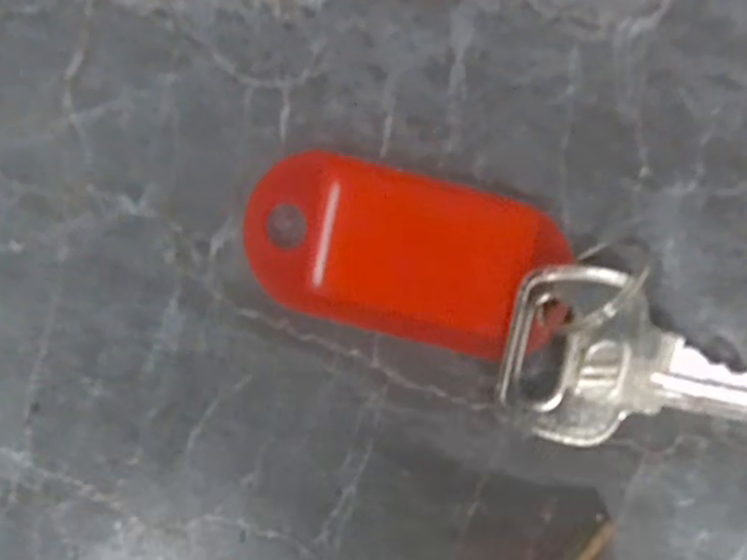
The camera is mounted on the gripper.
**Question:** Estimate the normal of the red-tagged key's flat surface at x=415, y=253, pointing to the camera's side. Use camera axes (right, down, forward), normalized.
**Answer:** [-0.07, 0.01, -1.00]

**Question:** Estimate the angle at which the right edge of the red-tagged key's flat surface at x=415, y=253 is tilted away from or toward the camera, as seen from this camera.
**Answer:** 1° toward

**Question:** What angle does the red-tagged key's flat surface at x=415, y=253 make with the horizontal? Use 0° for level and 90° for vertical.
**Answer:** 3°

